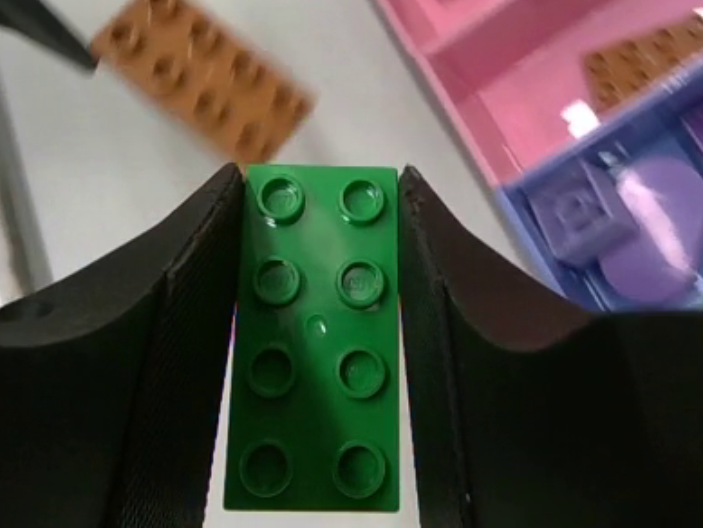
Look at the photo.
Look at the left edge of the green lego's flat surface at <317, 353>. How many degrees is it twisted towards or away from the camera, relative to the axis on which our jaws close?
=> towards by 1 deg
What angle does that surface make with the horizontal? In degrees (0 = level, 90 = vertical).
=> 29 deg
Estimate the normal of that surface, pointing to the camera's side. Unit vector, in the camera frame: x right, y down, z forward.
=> x=0.01, y=-0.14, z=-0.99
